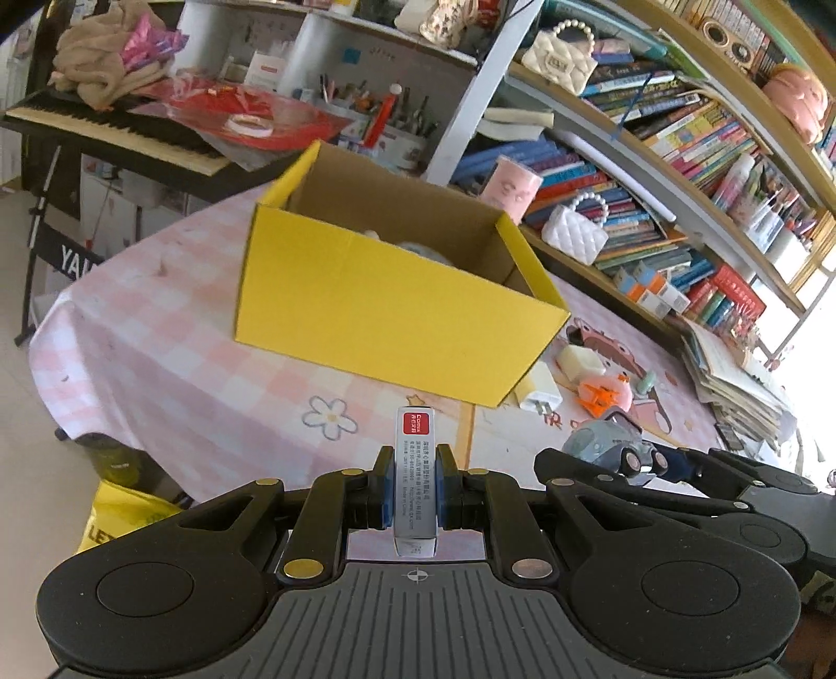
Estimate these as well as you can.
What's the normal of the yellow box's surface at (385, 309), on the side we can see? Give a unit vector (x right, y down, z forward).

[0.09, 0.66, -0.74]

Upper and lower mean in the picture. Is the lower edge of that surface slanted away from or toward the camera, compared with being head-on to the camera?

Away

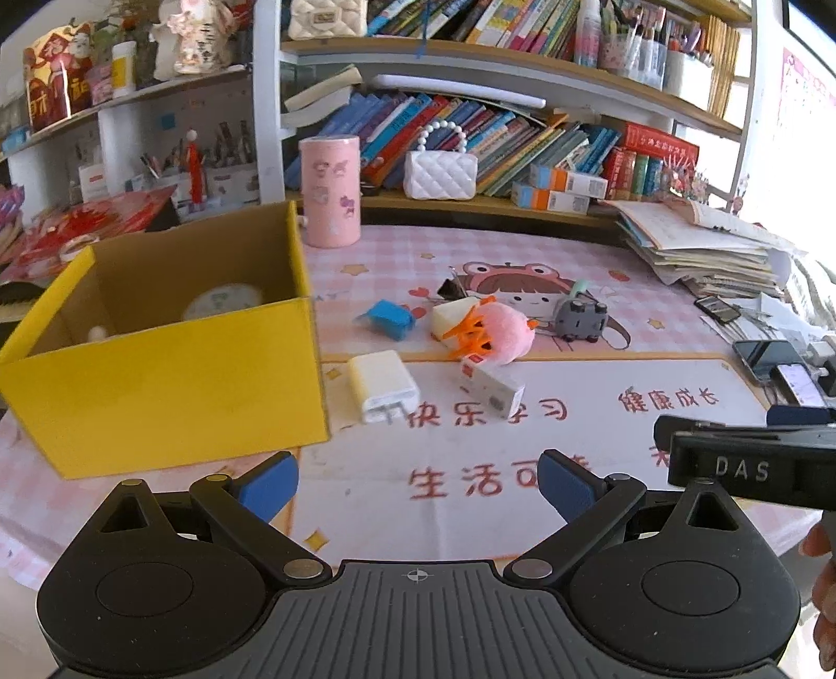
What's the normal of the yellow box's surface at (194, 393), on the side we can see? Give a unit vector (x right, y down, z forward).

[0.36, 0.58, -0.73]

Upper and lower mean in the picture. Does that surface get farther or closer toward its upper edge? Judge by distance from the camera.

Closer

